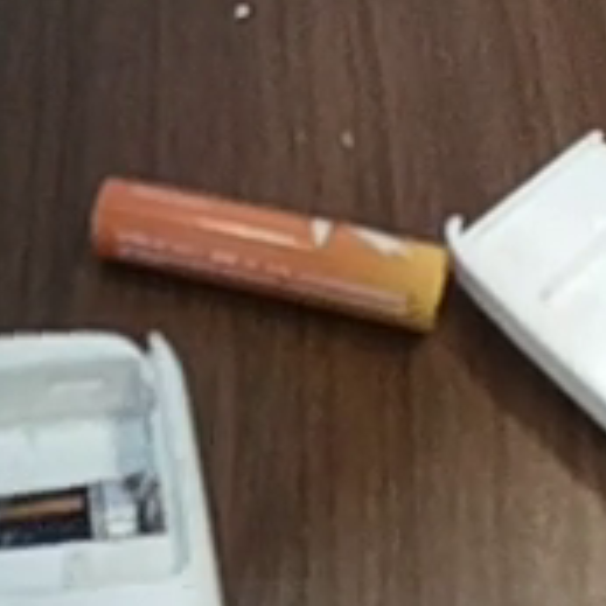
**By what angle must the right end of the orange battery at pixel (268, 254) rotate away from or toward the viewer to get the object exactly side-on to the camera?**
Turn it away from the viewer by 10°.

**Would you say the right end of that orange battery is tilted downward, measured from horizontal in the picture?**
Yes.

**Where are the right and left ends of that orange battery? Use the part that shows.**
(445, 294) and (90, 217)

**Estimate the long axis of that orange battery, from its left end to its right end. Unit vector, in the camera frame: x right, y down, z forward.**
(0.97, 0.22, -0.14)

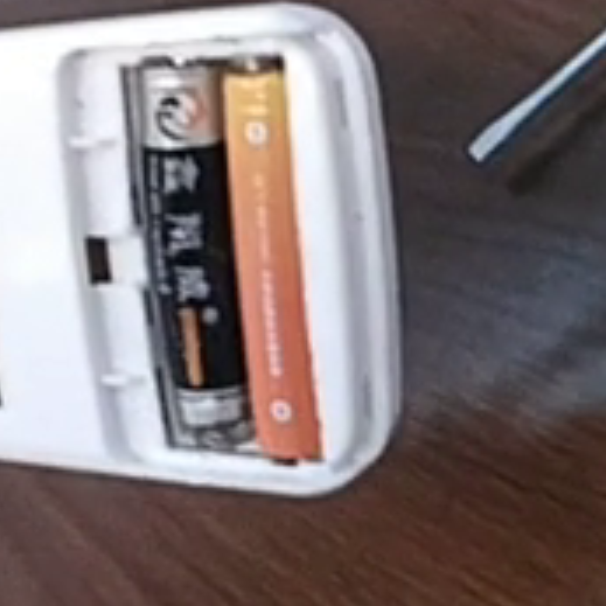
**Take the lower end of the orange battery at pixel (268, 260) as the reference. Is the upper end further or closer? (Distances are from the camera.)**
Closer.

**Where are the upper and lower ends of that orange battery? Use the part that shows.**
(251, 57) and (294, 462)

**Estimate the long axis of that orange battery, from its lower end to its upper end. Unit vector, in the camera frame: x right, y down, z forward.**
(-0.11, -0.97, -0.19)

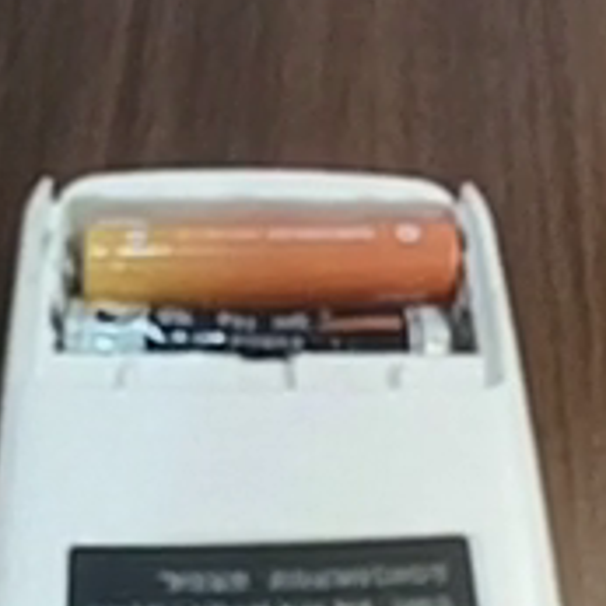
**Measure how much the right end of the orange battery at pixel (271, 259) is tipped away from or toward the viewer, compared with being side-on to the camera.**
Away by 4°.

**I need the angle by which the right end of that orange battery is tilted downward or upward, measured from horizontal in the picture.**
Up by 1°.

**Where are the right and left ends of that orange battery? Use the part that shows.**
(460, 256) and (81, 264)

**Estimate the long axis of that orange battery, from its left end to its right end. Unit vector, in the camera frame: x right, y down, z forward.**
(1.00, -0.02, 0.09)

